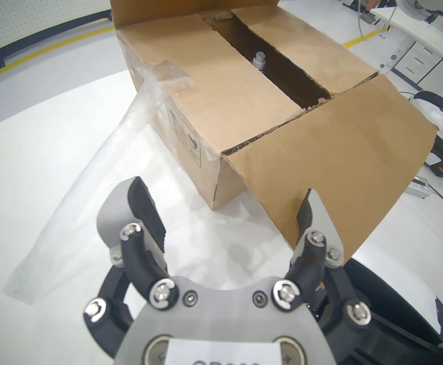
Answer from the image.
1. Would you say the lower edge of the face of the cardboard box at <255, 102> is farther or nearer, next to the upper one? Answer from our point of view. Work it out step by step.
Normal (right, down, forward): [0.11, -0.41, -0.90]
Result: nearer
